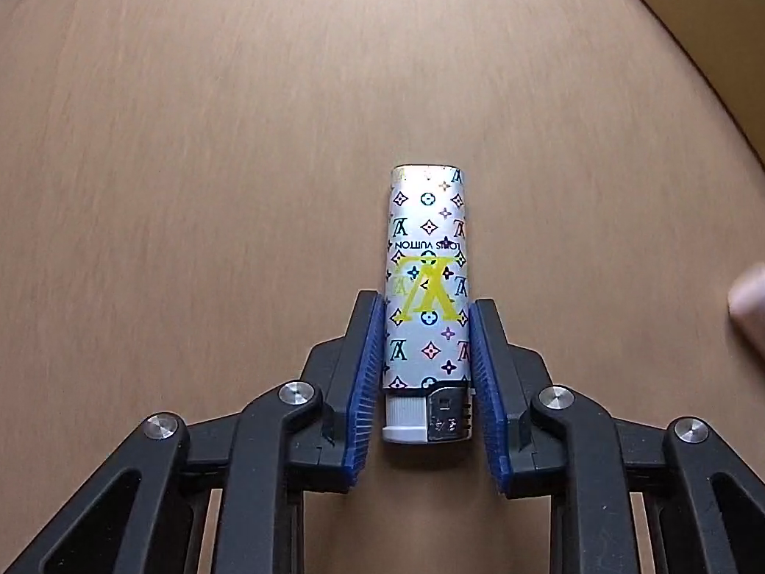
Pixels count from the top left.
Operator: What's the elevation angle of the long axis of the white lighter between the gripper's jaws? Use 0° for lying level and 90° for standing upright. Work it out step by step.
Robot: Ends: lower (428, 445); upper (425, 165)
Axis, upper to lower (right, down, forward): (-0.03, 0.95, -0.32)
Up: (0.01, -0.27, -0.96)
Result: 3 degrees
